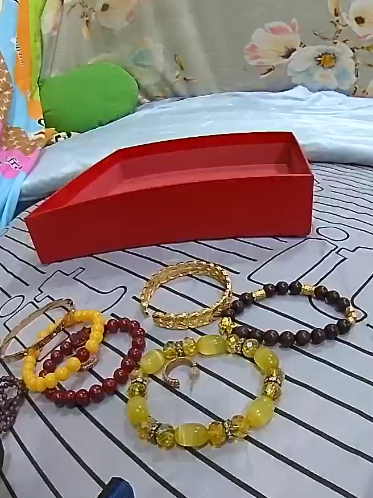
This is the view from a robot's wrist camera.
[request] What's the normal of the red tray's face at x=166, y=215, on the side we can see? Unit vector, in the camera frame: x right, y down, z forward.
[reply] [-0.16, 0.50, -0.85]
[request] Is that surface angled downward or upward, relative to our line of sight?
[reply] down
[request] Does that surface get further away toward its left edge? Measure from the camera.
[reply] yep
